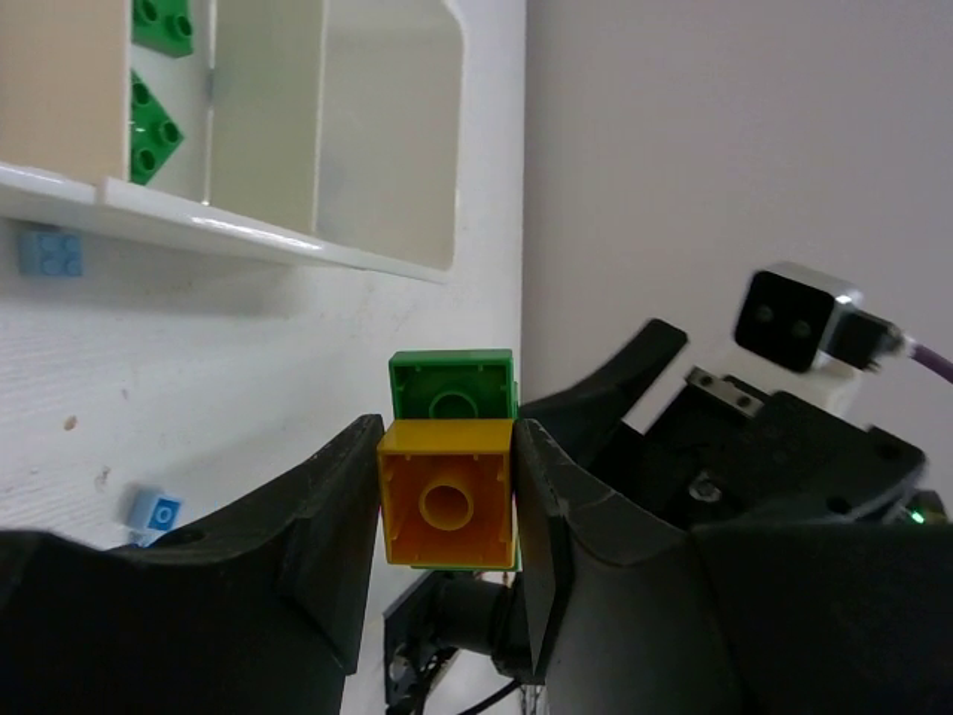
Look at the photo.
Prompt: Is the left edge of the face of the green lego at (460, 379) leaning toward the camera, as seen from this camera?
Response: No.

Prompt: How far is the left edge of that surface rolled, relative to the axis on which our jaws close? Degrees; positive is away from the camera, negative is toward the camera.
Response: 6

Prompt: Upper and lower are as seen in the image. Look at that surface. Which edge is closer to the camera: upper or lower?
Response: The upper edge.

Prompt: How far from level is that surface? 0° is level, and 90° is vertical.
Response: 74 deg.

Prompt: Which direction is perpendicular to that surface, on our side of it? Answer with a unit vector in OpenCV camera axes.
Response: [-0.11, 0.27, -0.96]

